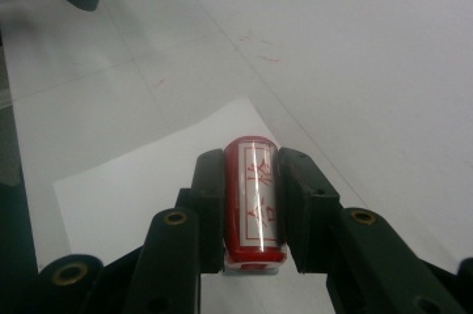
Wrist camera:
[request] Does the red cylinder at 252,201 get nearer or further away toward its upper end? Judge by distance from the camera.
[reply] Further away.
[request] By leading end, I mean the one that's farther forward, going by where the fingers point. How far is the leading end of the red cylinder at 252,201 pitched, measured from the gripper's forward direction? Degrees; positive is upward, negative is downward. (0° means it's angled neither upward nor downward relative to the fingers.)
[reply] 46
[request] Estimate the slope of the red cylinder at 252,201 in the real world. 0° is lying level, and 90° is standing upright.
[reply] 6 deg.
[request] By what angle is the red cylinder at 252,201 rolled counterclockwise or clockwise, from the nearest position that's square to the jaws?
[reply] Counterclockwise by 1 deg.
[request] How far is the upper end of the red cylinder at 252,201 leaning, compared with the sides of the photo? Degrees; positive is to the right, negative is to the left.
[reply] -3
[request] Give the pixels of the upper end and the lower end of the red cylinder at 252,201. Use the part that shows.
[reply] 249,137 and 255,270
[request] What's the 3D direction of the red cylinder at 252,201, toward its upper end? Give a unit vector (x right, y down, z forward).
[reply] (-0.02, -0.90, 0.43)
